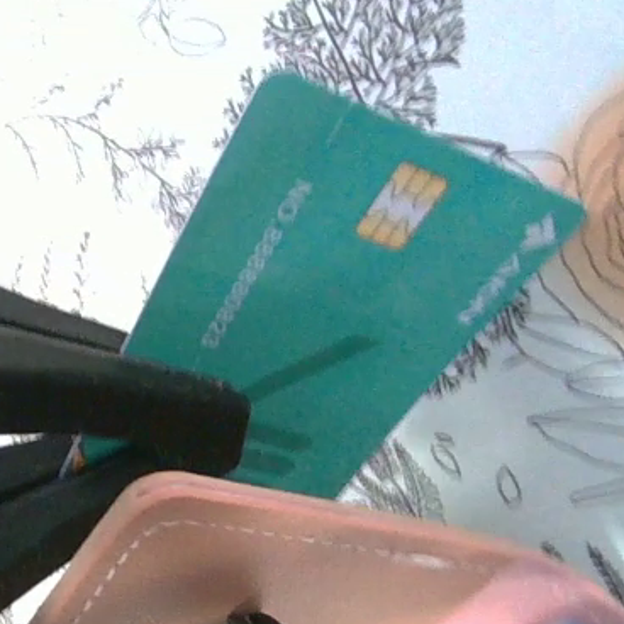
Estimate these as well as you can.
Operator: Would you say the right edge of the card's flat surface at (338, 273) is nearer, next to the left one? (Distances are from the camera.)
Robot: no
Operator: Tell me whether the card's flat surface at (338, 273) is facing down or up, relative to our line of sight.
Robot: down
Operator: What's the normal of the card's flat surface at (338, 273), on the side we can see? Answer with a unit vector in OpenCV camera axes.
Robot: (0.35, 0.49, -0.80)
